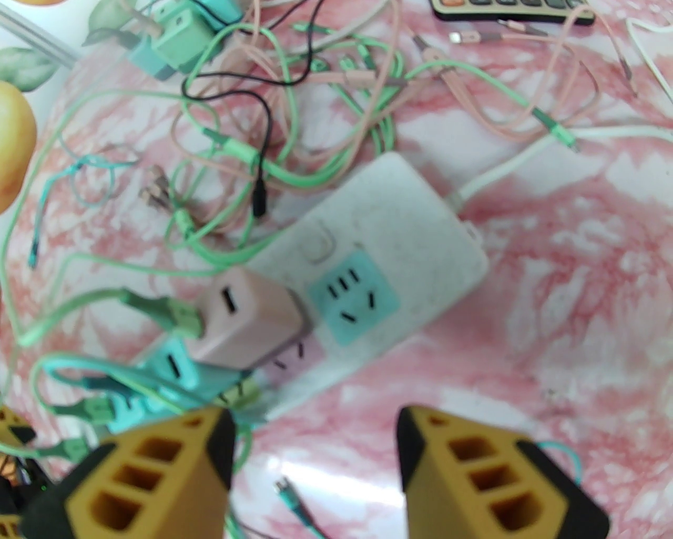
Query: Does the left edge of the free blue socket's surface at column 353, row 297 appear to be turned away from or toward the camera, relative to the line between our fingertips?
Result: away from the camera
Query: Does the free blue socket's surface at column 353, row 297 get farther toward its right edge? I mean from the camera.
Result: nope
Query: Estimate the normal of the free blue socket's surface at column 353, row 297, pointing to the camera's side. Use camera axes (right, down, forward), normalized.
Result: [-0.31, -0.15, -0.94]
